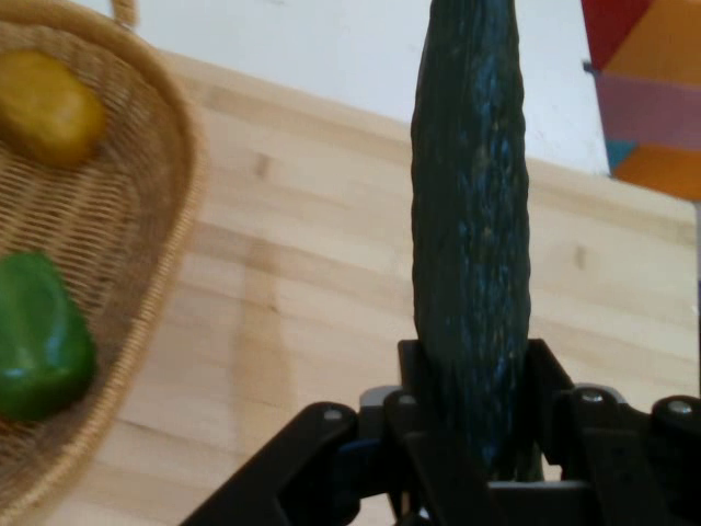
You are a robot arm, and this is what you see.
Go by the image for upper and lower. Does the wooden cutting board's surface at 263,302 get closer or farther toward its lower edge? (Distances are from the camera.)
Closer
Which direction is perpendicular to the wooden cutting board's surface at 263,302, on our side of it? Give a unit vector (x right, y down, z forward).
x=0.17, y=-0.44, z=-0.88
